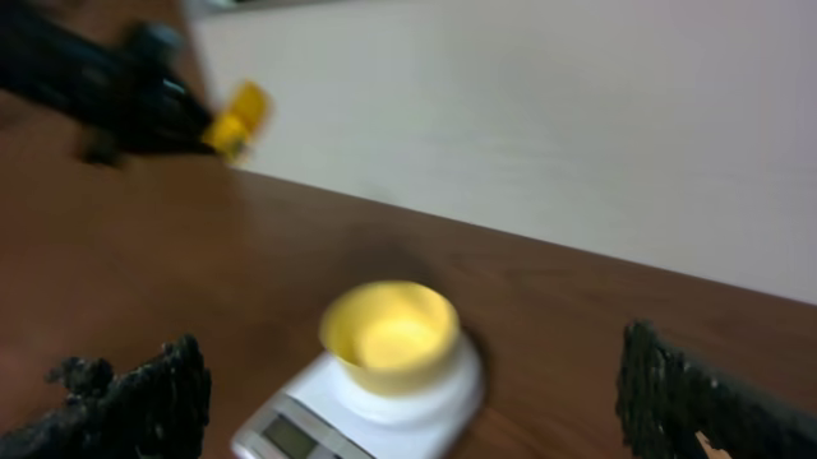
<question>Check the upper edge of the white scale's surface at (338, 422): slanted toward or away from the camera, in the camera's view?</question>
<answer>away</answer>
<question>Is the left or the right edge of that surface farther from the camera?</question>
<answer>left</answer>
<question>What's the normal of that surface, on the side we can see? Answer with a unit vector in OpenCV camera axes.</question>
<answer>(-0.17, -0.82, -0.55)</answer>
